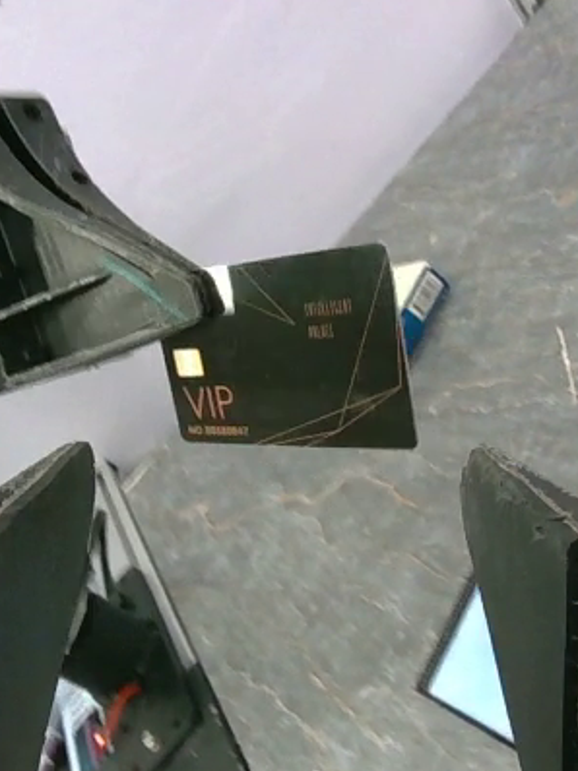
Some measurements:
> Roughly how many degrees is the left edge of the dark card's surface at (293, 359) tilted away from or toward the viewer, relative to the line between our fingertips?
31 deg away
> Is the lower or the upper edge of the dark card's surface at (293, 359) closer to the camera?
upper
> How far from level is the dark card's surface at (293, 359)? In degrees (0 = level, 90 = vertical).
53 deg
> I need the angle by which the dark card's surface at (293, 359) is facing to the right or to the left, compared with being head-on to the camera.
30 deg left
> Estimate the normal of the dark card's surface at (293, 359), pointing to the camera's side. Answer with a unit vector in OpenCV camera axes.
x=-0.50, y=0.22, z=-0.84
